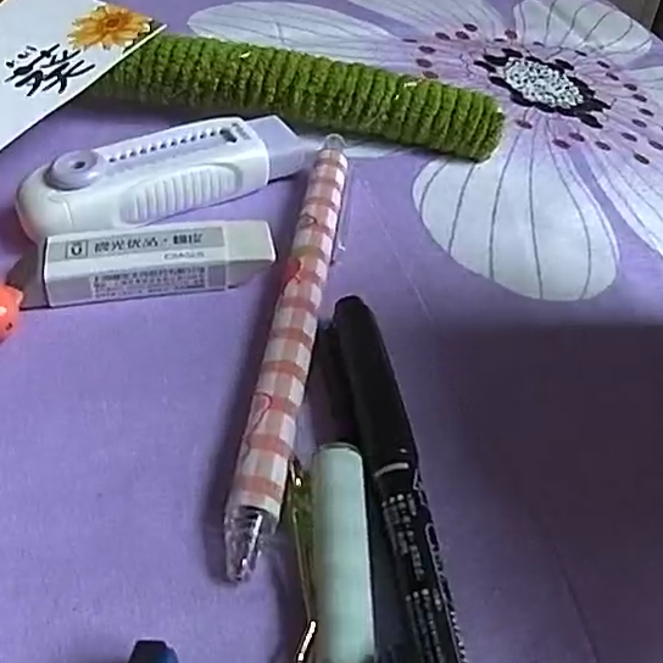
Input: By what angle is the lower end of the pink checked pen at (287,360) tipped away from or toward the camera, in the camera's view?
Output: Toward the camera by 44°.
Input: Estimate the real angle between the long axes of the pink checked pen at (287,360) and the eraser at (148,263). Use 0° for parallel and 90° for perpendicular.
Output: 70°.
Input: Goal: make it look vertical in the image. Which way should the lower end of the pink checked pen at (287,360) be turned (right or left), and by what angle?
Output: Turn it right by 13°.
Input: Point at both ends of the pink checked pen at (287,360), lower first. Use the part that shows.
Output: (237,583) and (338,138)
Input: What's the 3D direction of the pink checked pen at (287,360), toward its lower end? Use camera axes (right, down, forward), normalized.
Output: (-0.14, 0.73, -0.67)
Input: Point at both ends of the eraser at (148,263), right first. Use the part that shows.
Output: (274,252) and (22,279)
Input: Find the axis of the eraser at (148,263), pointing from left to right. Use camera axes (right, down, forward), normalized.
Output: (0.97, -0.08, 0.23)
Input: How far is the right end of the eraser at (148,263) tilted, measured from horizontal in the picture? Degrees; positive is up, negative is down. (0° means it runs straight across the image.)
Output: 6
